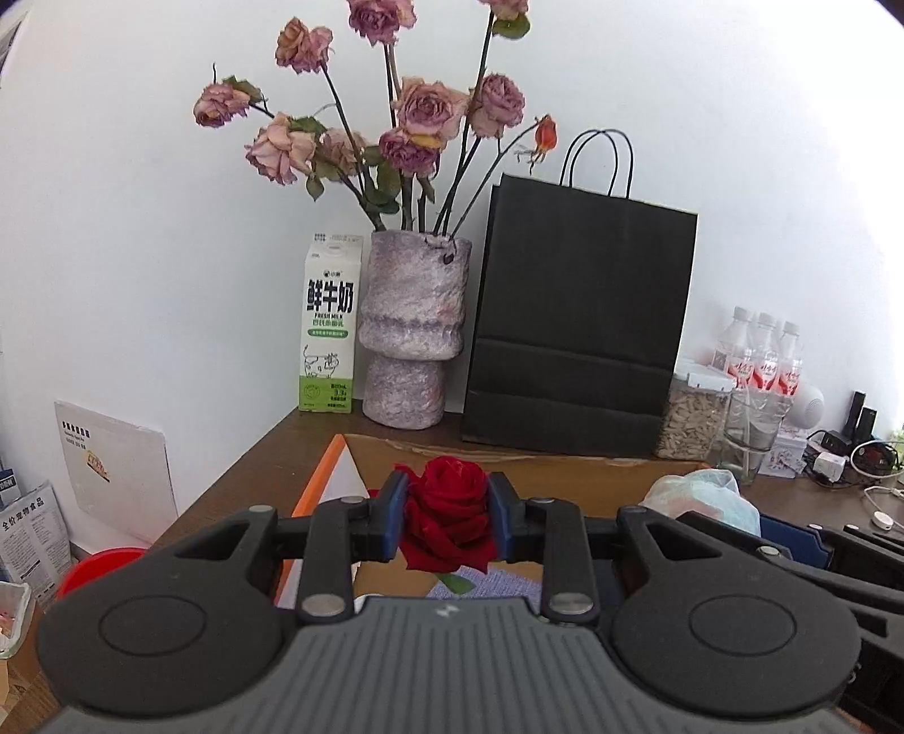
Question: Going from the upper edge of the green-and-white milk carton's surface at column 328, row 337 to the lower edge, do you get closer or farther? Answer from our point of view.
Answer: farther

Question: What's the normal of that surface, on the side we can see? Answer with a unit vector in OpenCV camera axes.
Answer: x=0.20, y=0.25, z=-0.95

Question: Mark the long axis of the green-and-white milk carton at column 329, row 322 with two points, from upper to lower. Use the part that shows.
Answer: column 335, row 233 and column 326, row 412

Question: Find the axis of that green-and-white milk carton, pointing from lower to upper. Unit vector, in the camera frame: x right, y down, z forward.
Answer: x=0.10, y=-0.97, z=-0.23

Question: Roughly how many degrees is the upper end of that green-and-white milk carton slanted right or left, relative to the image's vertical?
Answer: right by 3 deg

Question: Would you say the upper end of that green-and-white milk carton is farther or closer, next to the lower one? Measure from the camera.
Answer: closer

